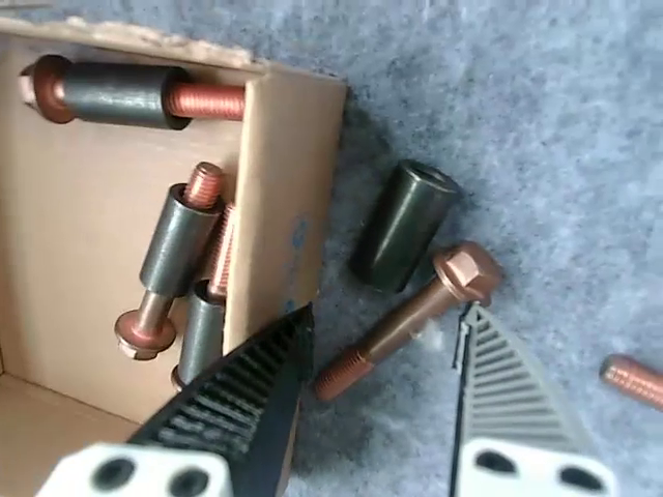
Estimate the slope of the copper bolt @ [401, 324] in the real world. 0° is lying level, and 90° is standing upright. 9°
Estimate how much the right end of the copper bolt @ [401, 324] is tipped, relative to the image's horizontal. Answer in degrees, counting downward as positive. -39
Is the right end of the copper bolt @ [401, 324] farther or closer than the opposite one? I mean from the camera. closer
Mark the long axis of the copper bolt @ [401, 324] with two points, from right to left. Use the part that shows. [488, 253] and [315, 394]
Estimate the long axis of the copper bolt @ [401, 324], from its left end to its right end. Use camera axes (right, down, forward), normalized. x=0.55, y=-0.61, z=-0.57
